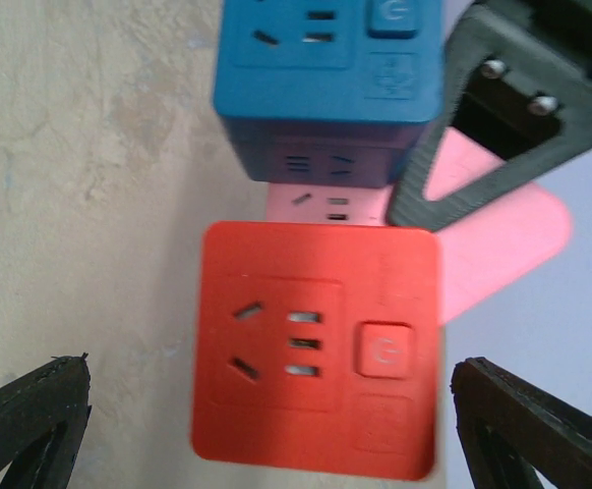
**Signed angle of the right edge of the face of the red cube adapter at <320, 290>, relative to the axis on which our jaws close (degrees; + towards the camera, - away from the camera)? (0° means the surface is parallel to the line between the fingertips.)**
8

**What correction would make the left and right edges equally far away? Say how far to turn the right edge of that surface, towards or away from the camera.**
turn it 1 deg away from the camera

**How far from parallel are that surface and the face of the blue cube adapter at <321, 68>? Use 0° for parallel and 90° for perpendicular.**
3 deg

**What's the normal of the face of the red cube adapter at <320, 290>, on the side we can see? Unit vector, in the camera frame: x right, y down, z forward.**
[-0.08, -0.10, -0.99]

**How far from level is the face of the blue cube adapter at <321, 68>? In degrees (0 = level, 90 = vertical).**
55 deg

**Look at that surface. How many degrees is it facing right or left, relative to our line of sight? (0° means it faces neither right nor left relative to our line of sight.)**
0 deg

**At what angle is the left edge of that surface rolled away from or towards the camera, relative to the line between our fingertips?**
7 deg away from the camera

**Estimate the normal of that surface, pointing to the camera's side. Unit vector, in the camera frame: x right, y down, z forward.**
[-0.06, -0.05, -1.00]

